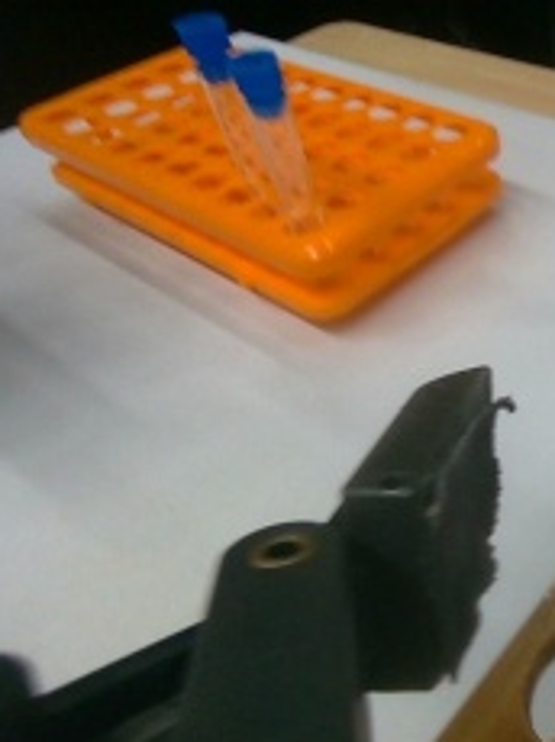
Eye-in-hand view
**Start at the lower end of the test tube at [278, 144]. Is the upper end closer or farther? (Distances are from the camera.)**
closer

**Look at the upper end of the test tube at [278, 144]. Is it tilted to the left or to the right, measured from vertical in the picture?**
left

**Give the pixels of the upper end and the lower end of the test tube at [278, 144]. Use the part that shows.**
[252, 52] and [302, 229]

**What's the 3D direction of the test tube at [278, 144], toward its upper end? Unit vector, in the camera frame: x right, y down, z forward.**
(-0.23, -0.65, -0.72)

